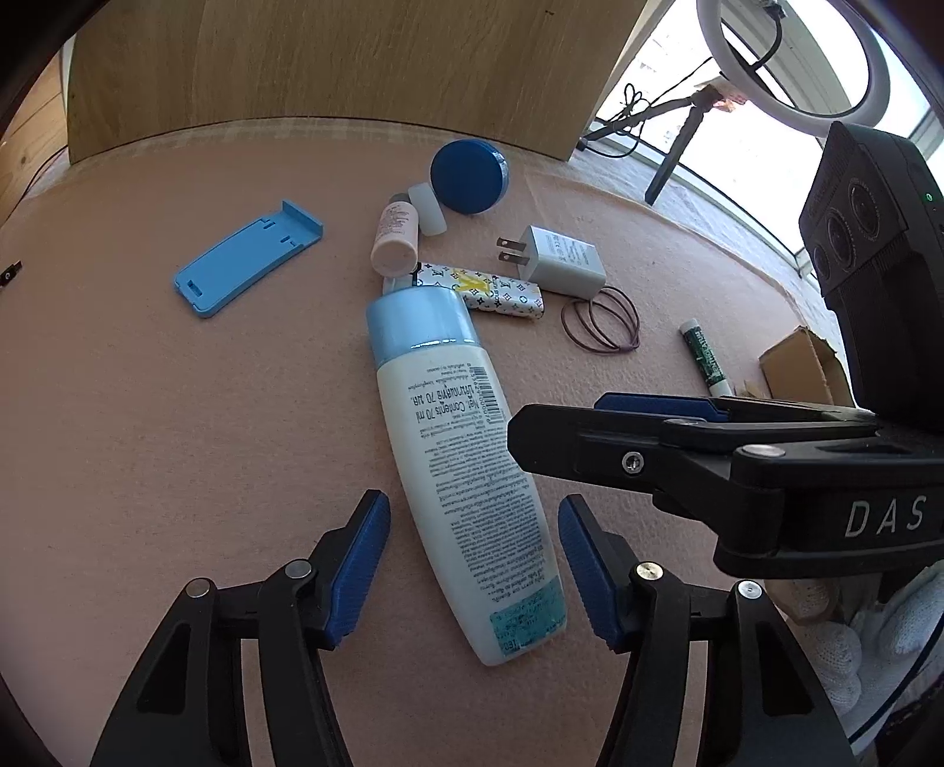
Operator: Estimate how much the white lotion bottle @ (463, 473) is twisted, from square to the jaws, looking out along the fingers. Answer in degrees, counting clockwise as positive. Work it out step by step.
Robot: Ends: upper (407, 287); lower (524, 655)
Axis, lower to upper (right, down, forward): (-0.30, -0.91, 0.29)
Fingers: (-0.01, -0.21, 0.98)
Result: -21
